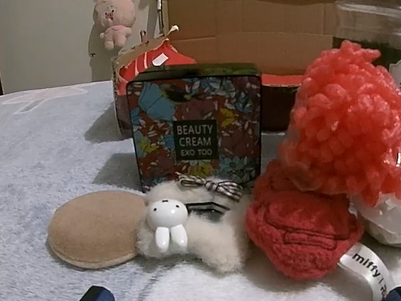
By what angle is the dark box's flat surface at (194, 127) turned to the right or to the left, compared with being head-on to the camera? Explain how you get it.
Normal (right, down, forward): (-0.10, 0.40, -0.91)
Result: 7° left

